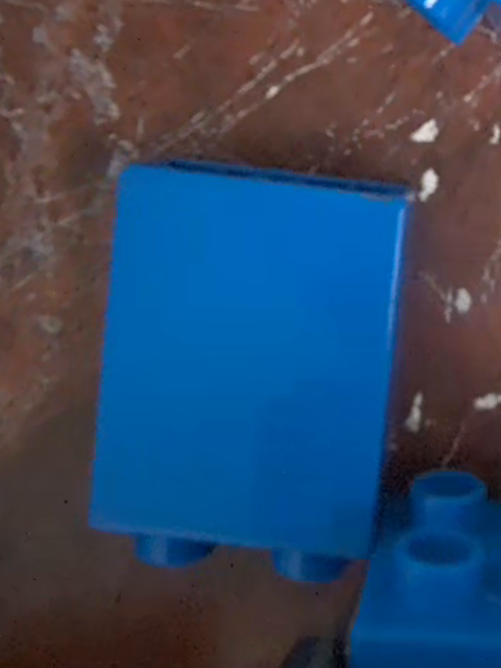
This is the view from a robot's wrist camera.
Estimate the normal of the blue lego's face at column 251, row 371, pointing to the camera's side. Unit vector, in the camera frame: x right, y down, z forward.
x=-0.25, y=0.22, z=-0.94
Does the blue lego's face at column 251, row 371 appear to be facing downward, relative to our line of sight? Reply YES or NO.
YES
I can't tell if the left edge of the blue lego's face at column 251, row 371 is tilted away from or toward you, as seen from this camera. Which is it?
away from me
